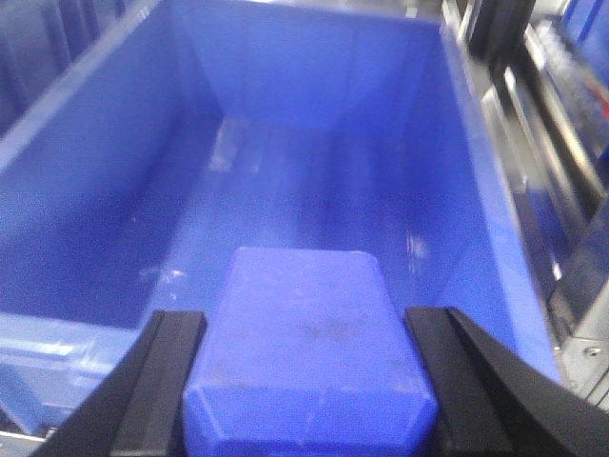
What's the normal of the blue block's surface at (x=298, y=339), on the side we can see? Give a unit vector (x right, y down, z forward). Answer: x=0.03, y=-0.91, z=-0.41
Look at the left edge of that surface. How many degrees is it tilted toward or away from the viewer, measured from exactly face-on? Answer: 2 degrees toward.
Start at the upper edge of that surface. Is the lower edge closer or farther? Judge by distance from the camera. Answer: Closer.
